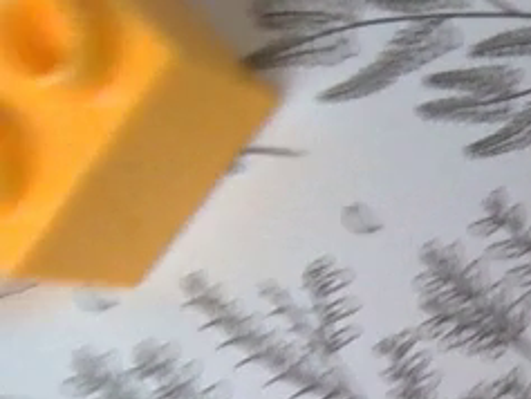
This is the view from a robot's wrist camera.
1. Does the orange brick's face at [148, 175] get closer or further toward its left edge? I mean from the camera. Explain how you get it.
Normal (right, down, forward): (0.62, 0.64, -0.45)
Result: Closer.
